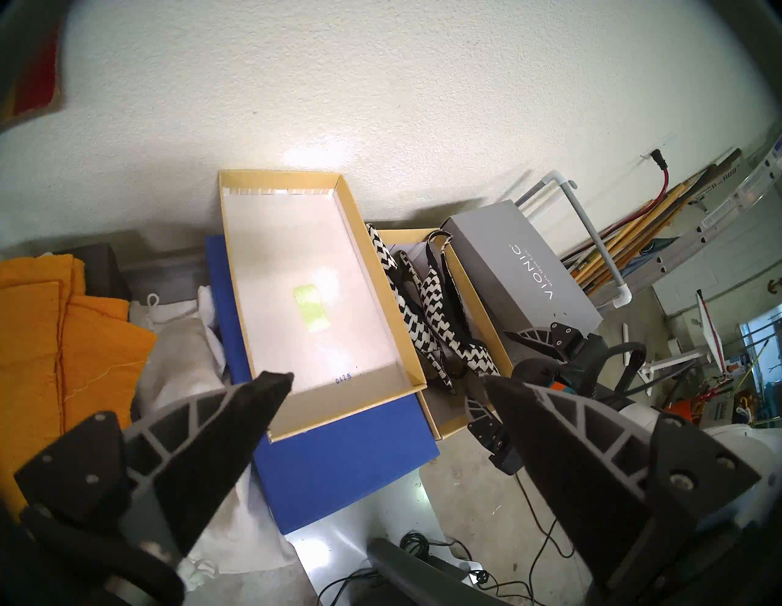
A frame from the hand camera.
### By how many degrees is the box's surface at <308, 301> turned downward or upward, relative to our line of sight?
up by 26 degrees

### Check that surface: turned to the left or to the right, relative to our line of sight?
right

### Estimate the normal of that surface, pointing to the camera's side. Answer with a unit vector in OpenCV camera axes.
(0.38, -0.43, -0.82)

